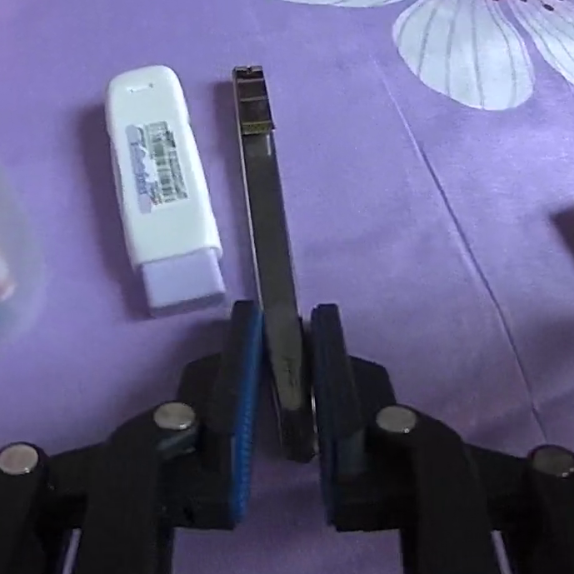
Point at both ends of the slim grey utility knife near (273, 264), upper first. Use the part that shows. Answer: (245, 66) and (304, 461)
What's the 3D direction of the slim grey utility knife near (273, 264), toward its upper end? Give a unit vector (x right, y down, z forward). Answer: (-0.15, -0.92, 0.37)
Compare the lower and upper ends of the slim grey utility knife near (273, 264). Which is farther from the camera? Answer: The upper end.
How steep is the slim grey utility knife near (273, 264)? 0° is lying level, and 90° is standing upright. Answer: 1°.
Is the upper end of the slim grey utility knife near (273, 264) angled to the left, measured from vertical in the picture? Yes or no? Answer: Yes.
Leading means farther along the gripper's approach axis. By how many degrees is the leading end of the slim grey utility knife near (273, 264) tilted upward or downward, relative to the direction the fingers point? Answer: 42° upward.
